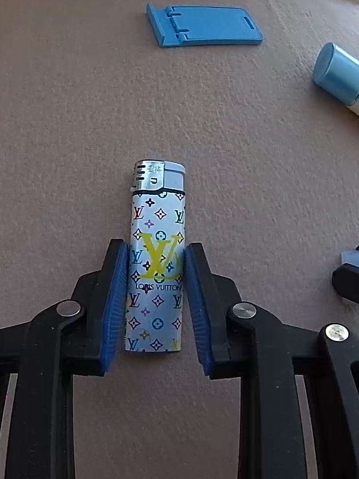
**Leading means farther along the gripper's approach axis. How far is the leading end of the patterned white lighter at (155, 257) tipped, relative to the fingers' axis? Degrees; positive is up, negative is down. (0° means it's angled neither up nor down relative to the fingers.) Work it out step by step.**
Ends: upper (160, 160); lower (150, 353)
Axis, lower to upper (right, down, forward): x=0.03, y=-0.99, z=0.16
Fingers: x=-0.08, y=-0.48, z=0.88
Result: 53

